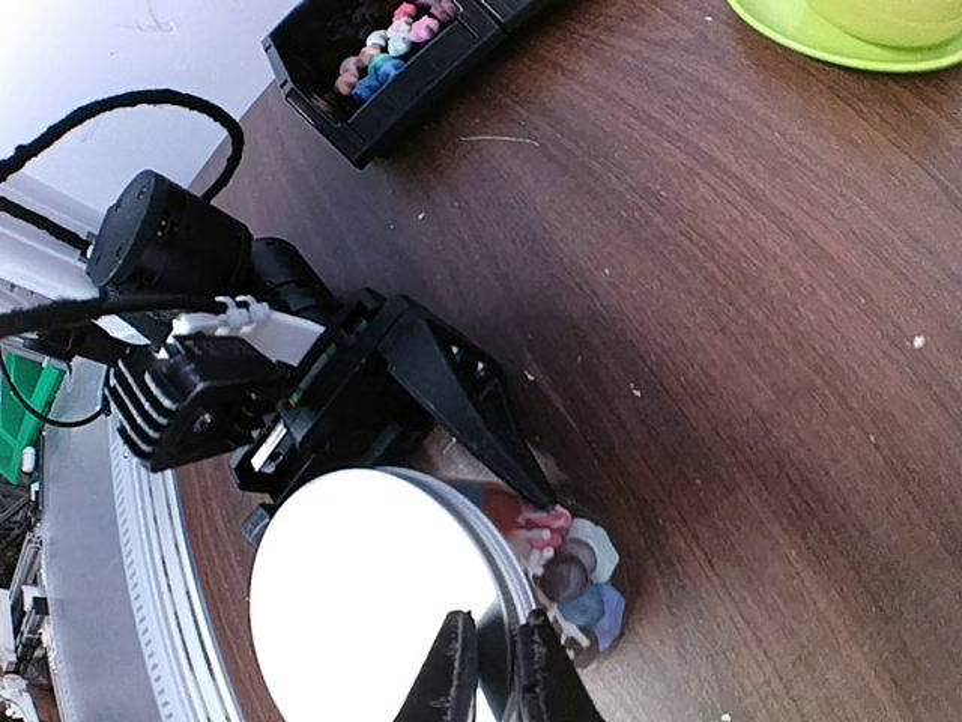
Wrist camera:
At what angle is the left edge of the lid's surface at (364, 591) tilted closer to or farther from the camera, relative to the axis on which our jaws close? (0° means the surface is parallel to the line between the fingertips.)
28° farther
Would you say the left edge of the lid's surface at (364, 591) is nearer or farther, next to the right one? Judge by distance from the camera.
farther
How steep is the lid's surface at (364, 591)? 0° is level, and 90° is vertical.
1°
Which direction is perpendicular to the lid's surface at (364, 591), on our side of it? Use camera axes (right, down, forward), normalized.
[-0.50, -0.26, -0.82]
